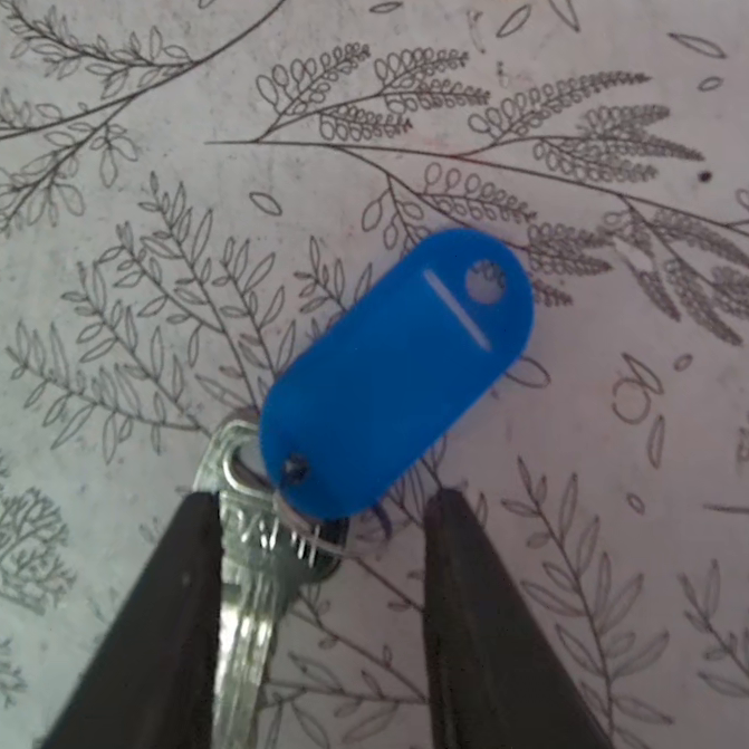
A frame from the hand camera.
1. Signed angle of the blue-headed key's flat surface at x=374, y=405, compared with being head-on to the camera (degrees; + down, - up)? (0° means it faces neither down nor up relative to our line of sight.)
14
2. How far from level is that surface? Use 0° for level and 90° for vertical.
2°.
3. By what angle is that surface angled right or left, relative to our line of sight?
2° right.
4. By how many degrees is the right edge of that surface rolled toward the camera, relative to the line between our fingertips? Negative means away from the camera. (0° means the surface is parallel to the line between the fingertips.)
2
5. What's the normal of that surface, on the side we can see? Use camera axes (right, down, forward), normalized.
[0.04, 0.21, -0.98]
